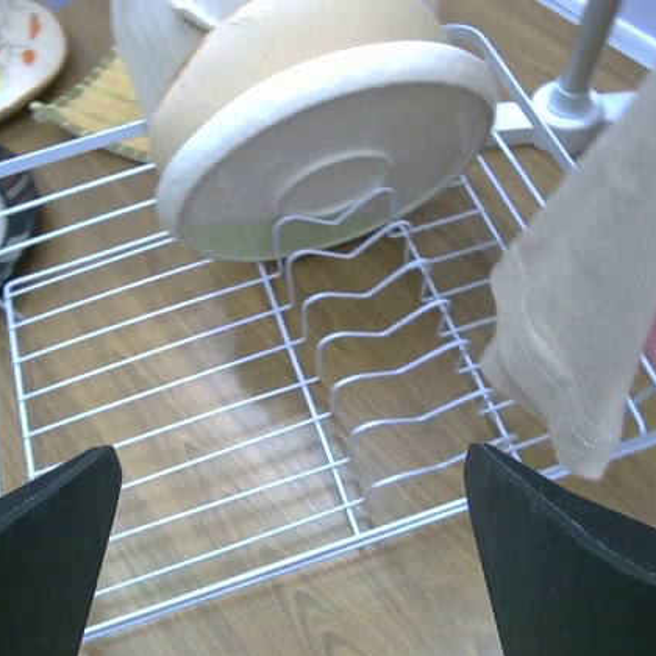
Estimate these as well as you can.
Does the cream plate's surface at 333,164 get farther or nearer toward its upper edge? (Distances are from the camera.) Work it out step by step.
Normal (right, down, forward): (0.33, 0.91, -0.24)
Result: Nearer.
